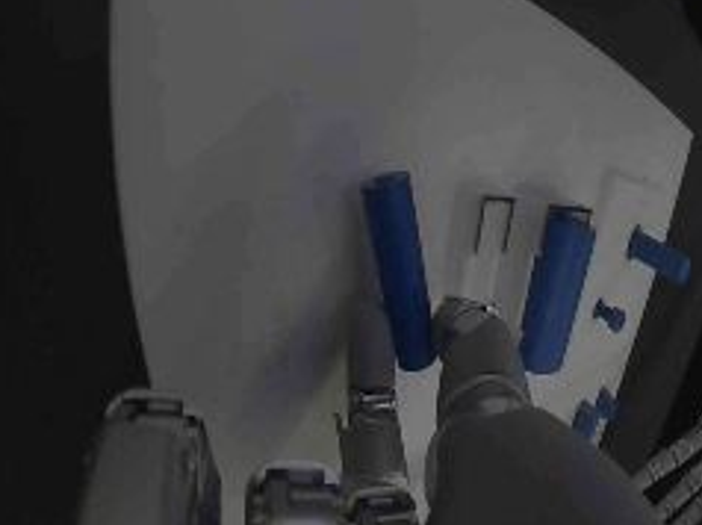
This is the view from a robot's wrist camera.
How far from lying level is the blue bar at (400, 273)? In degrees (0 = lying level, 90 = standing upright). 3°
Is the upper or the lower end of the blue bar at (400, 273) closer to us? upper
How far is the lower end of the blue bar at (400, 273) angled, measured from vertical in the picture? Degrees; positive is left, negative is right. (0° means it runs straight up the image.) -10
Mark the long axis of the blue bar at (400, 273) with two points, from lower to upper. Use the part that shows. (417, 370) and (384, 174)
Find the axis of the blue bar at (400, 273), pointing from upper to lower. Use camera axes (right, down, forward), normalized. (0.25, 0.89, 0.37)
